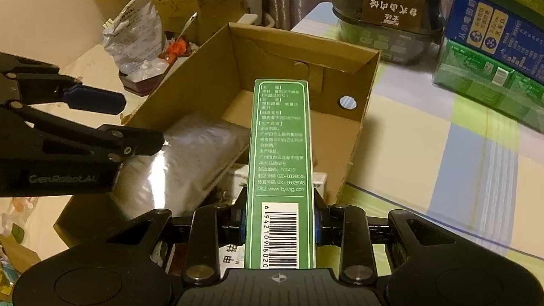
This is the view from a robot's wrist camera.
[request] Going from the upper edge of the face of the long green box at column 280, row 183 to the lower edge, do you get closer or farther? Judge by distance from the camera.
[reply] closer
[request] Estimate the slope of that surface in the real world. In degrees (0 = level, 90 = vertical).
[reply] 12°
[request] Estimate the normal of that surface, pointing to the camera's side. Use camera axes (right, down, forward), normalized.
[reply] x=-0.01, y=-0.39, z=-0.92
